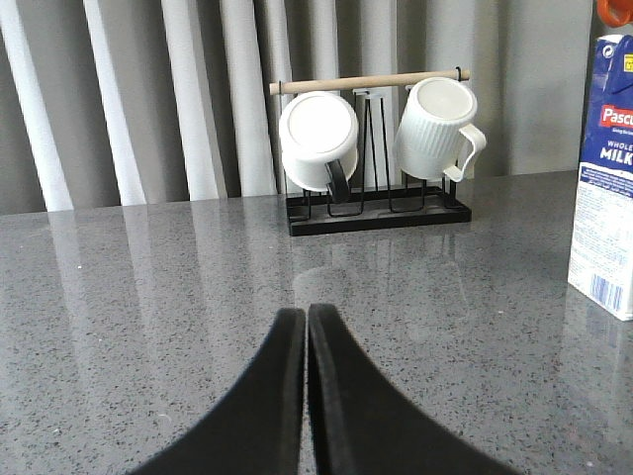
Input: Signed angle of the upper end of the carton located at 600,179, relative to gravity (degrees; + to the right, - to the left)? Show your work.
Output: Ends: upper 608,36; lower 593,315
Axis, lower to upper (right, down, forward): x=-0.04, y=-0.98, z=-0.21
Up: x=-0.06, y=-0.94, z=-0.35
Result: -3
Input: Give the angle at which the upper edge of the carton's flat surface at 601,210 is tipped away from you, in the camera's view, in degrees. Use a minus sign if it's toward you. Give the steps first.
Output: Normal (right, down, forward): x=-1.00, y=0.05, z=-0.08
Result: -5
